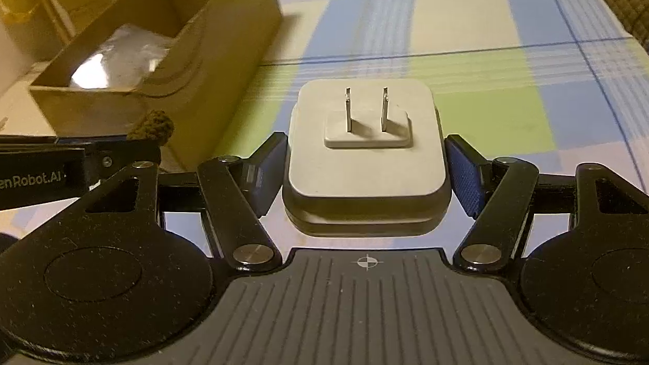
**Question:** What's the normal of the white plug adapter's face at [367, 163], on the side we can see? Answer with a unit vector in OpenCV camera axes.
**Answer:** (-0.12, -0.57, -0.81)

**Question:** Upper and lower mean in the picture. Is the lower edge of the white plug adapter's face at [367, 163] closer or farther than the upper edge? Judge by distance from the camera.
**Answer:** closer

